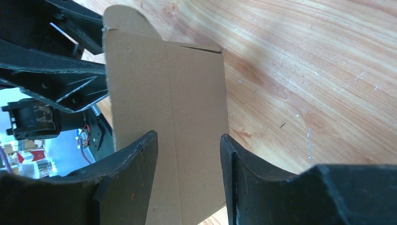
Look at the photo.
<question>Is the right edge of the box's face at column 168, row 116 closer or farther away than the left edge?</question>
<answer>Farther away</answer>
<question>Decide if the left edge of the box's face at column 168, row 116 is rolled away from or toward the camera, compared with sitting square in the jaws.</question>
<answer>Toward</answer>
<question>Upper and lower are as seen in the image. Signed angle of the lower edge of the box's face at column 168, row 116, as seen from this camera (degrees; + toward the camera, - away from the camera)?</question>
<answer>0</answer>
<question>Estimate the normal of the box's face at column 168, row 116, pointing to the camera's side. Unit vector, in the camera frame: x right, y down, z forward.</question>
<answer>[0.76, -0.01, -0.65]</answer>
